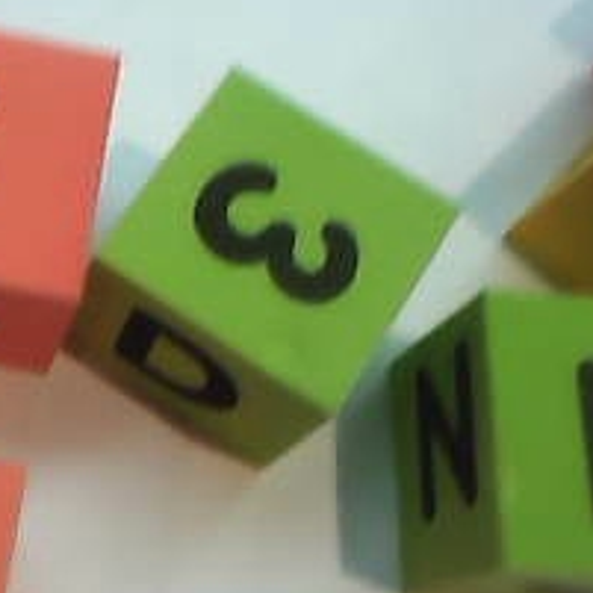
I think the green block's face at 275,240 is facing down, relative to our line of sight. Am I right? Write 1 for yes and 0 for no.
0
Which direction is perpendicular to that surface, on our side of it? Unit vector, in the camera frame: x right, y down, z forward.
x=0.28, y=-0.34, z=-0.90
